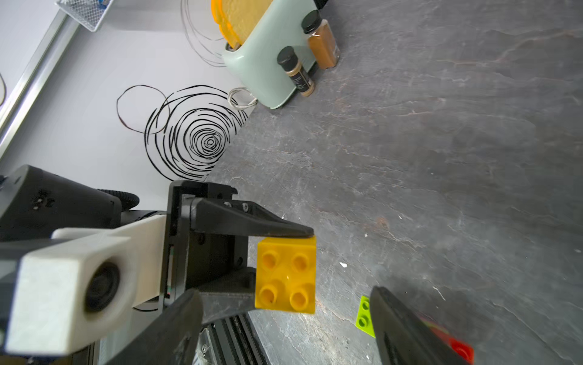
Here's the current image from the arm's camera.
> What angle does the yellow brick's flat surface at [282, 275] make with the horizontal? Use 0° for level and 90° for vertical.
33 degrees
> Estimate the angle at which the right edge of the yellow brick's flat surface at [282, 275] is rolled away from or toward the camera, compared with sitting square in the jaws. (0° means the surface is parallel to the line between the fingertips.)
toward by 9 degrees
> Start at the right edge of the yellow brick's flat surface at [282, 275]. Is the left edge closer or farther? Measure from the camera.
farther
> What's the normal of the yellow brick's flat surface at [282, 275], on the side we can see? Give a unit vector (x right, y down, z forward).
x=-0.14, y=-0.07, z=-0.99
